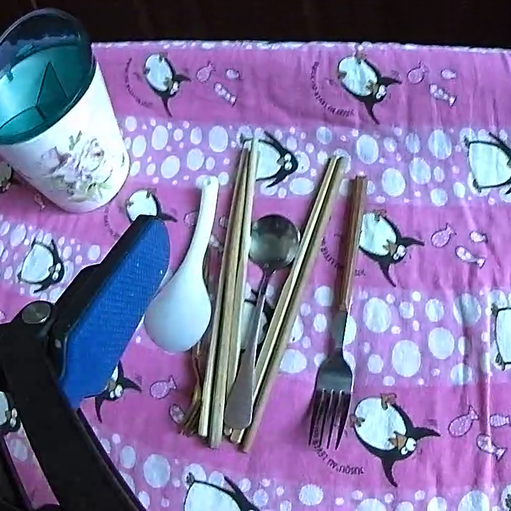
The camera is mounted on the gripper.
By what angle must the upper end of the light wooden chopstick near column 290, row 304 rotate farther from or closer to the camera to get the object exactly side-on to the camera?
Turn it 18 degrees closer to the camera
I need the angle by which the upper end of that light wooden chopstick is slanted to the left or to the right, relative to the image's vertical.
18 degrees to the right
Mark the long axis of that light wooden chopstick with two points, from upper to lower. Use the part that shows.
column 338, row 153 and column 241, row 450
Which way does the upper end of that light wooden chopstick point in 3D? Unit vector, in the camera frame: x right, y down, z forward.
x=0.34, y=-0.87, z=0.34
